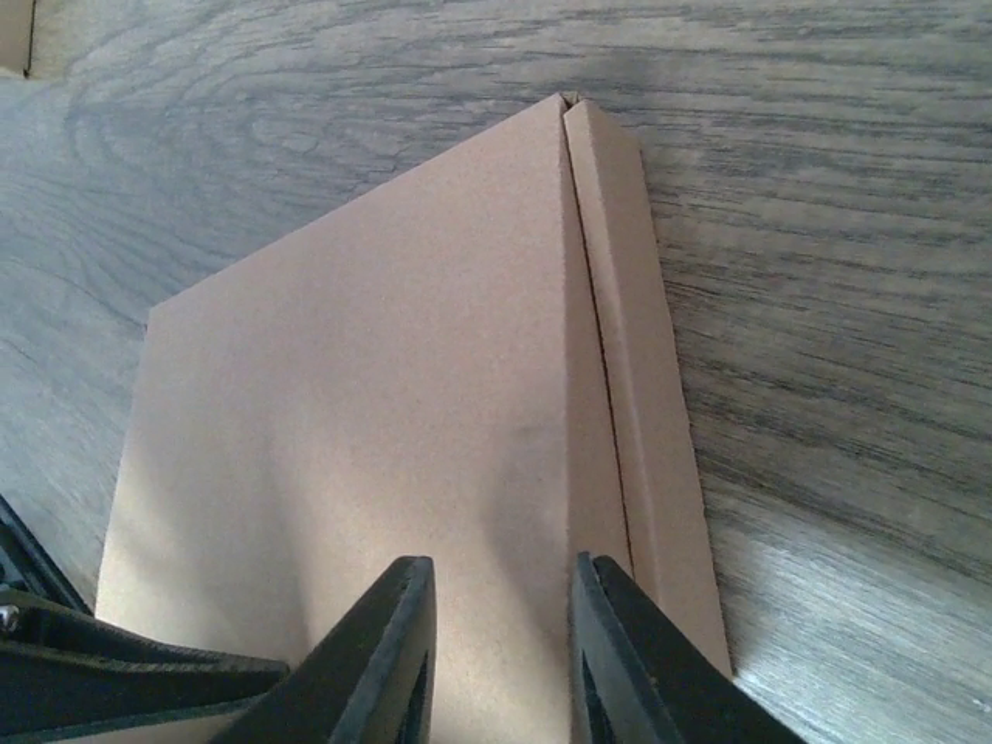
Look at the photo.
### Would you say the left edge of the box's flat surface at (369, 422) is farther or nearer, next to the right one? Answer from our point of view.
farther

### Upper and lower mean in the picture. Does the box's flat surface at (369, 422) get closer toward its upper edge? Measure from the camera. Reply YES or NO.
NO

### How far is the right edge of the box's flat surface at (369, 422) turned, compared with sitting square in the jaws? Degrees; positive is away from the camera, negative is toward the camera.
-38

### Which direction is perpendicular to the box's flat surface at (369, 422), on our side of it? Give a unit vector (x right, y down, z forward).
[-0.62, -0.19, -0.76]

